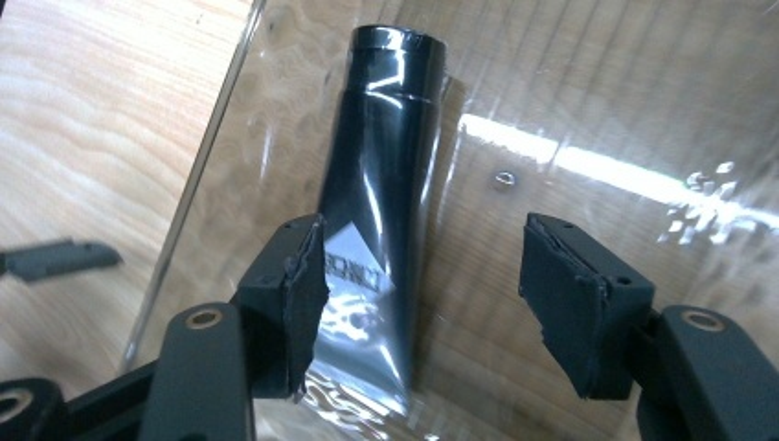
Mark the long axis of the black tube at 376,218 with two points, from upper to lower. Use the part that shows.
392,27 and 360,410

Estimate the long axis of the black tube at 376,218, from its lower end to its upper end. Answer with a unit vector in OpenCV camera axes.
[0.09, -0.99, -0.15]

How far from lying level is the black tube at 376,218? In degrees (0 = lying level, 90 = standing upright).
8 degrees

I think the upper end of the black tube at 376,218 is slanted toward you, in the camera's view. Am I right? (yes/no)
Yes

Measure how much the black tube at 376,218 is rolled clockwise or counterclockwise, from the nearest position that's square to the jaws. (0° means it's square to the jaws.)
5 degrees clockwise

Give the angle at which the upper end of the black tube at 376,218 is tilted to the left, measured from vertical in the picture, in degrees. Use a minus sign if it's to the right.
-5

